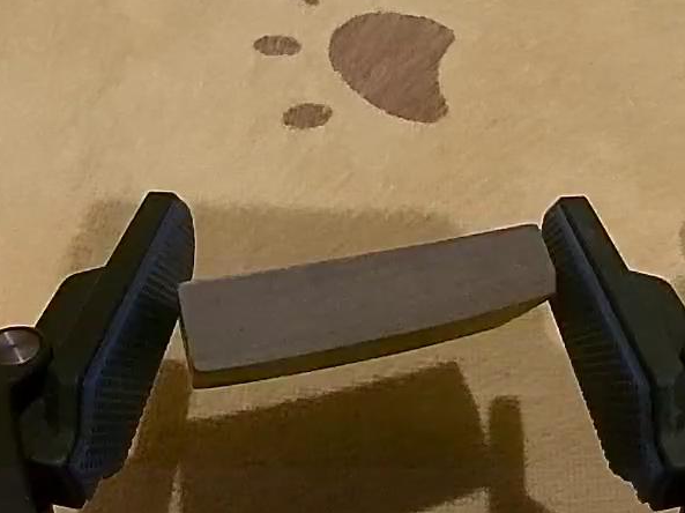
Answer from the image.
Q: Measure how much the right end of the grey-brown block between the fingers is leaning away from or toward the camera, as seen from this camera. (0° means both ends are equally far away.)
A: Away by 12 degrees.
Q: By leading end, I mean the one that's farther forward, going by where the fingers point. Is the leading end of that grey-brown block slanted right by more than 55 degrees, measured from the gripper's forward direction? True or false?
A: True.
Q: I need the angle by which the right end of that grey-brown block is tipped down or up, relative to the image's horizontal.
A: Up by 12 degrees.
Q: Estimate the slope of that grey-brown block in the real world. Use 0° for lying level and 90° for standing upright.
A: 2 degrees.
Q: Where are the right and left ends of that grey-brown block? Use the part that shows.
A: (x=551, y=263) and (x=184, y=339)
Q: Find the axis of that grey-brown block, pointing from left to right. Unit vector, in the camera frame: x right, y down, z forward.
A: (0.97, -0.18, 0.17)
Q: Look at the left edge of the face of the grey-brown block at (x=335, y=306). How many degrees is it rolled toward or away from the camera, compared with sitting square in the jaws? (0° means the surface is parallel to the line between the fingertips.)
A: Toward by 7 degrees.
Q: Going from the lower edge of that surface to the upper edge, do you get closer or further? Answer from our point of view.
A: Further.
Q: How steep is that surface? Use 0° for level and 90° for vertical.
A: 14 degrees.
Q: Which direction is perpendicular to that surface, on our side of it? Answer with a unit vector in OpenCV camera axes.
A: (0.12, -0.25, -0.96)
